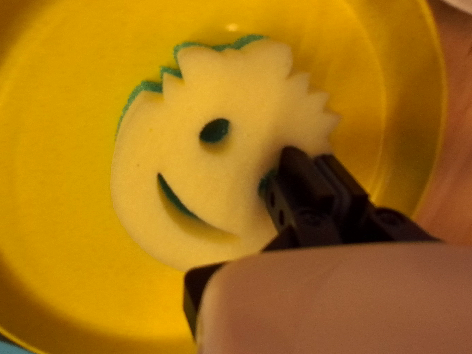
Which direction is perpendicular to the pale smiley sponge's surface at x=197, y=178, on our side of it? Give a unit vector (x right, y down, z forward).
[0.21, 0.32, -0.92]
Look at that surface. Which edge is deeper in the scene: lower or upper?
lower
